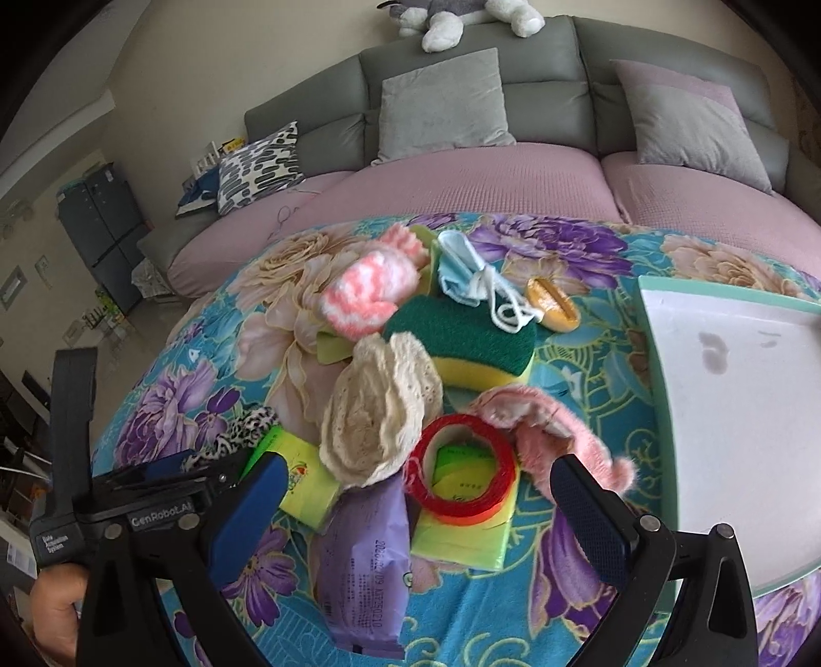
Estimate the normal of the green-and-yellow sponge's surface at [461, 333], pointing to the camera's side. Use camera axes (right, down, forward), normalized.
(-0.17, -0.78, -0.61)
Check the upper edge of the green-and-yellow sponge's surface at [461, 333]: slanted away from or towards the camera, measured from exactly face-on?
away
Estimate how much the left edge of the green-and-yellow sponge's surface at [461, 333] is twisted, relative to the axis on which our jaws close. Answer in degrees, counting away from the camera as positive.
9
